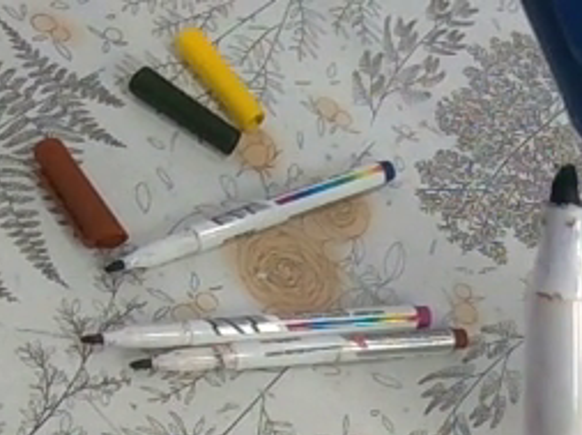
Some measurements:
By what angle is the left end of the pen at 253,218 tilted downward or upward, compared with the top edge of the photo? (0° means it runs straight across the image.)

20 degrees downward

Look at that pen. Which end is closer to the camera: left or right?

The left end

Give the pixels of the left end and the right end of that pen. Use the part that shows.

105,271 and 394,167

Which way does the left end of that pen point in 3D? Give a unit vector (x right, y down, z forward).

(-0.80, 0.32, -0.51)

